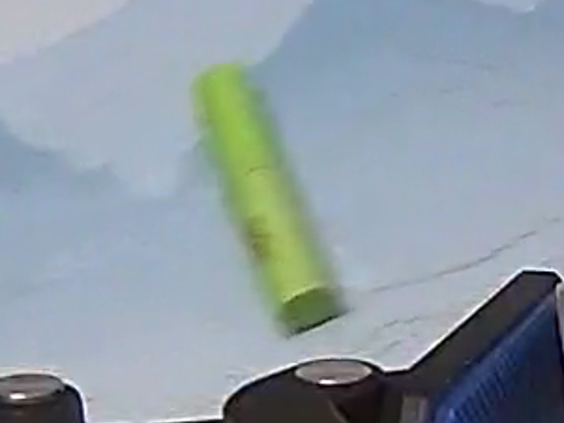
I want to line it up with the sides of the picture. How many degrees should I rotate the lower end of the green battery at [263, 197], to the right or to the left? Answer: Turn it left by 22°.
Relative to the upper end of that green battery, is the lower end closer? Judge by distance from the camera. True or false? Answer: True.
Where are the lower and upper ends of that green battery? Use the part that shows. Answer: [318, 325] and [212, 67]
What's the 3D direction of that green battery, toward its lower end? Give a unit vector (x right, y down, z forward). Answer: [0.31, 0.74, -0.60]
